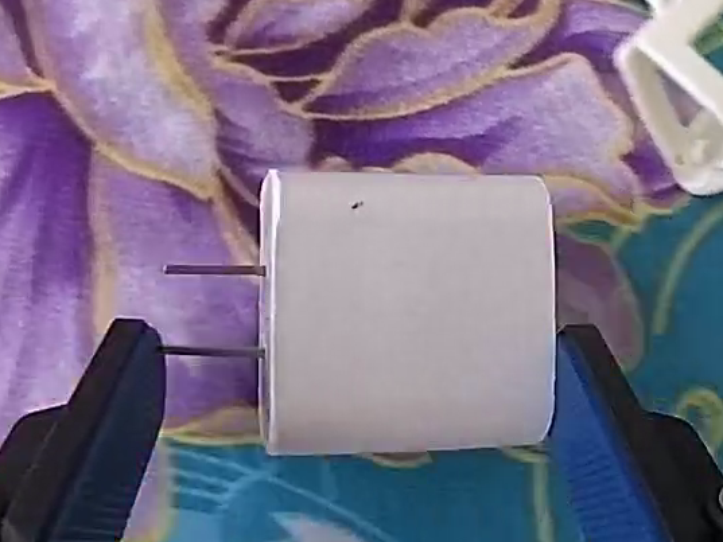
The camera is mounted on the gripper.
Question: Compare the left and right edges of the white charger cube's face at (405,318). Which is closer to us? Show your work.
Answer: Normal (right, down, forward): [0.17, -0.02, -0.99]
Result: Left

